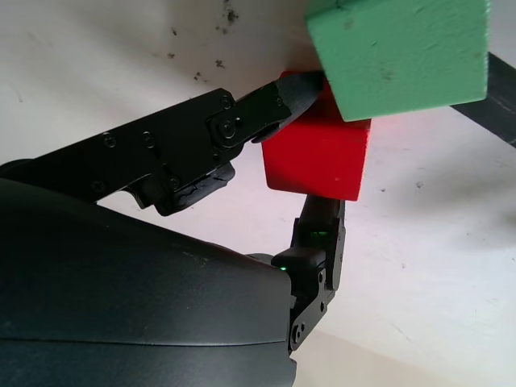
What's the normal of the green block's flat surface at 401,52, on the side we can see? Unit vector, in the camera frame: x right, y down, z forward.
[-0.28, 0.80, -0.54]
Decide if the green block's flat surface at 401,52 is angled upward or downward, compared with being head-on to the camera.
down
